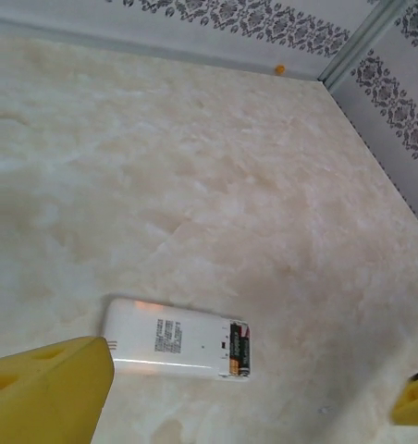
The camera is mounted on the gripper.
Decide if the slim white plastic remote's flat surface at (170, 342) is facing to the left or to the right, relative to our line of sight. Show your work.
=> Normal (right, down, forward): (0.42, -0.52, -0.74)
Result: Right.
